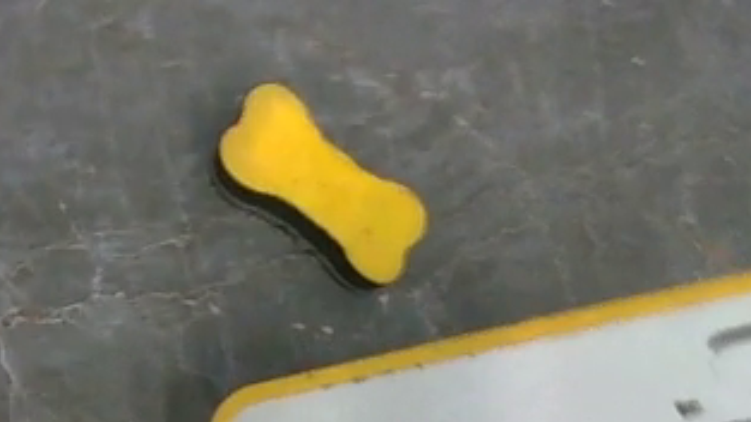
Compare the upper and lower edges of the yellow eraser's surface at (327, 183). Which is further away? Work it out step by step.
Normal (right, down, forward): (0.40, -0.22, -0.89)
Result: the upper edge
